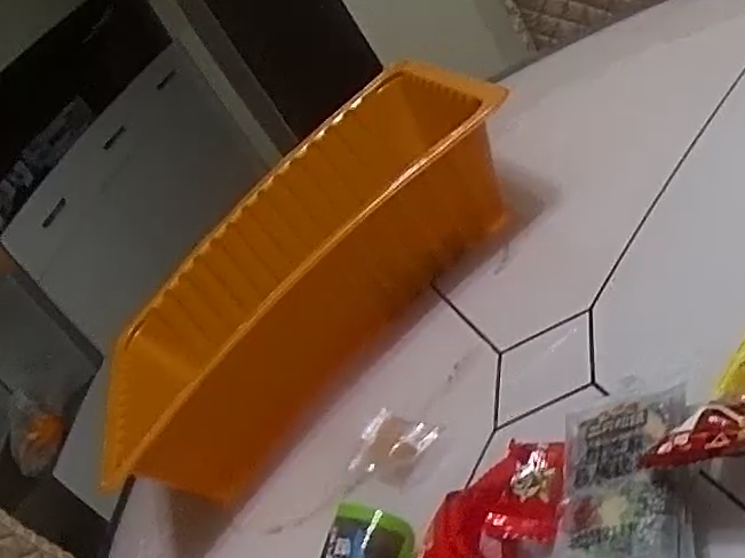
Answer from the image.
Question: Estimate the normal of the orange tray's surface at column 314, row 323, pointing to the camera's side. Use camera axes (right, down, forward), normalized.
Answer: [0.44, 0.52, -0.73]

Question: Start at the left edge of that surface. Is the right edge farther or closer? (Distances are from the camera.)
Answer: farther

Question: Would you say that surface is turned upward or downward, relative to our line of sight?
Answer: down

